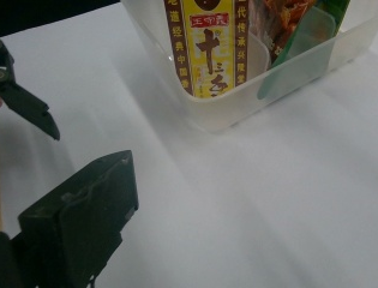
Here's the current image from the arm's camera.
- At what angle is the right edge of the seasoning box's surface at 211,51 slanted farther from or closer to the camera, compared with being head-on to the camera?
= Farther by 5°
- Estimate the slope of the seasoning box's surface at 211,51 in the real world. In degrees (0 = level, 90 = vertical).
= 80°
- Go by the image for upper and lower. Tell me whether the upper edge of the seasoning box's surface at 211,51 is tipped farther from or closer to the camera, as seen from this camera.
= Closer
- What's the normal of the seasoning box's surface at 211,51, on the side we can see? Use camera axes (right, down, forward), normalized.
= [0.03, 0.68, -0.73]
